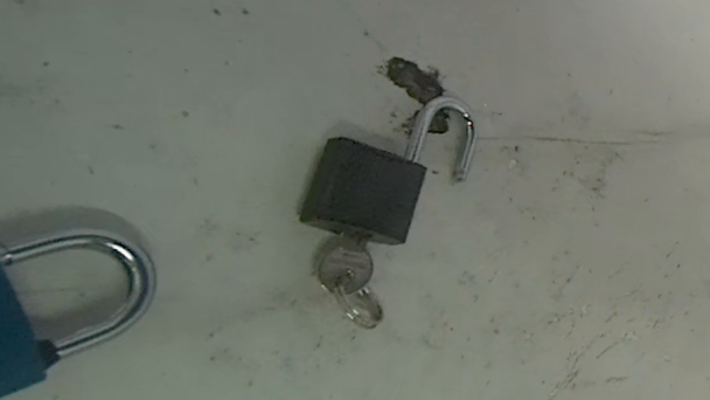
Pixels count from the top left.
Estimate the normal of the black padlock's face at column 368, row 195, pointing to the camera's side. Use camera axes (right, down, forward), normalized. x=0.55, y=-0.10, z=-0.83
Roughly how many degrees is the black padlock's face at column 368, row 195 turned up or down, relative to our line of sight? 7° up
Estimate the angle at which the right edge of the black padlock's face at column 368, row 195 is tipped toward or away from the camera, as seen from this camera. 34° away
